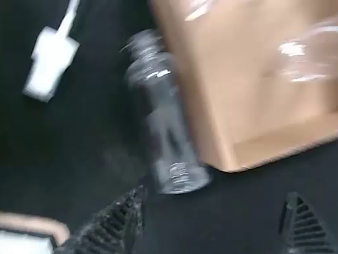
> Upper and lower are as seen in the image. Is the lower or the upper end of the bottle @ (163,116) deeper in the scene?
upper
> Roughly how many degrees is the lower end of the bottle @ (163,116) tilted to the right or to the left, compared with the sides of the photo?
15° right
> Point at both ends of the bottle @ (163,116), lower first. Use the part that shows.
(183,193) and (140,32)
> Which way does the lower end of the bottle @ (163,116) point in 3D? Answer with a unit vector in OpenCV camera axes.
x=0.25, y=0.95, z=-0.19
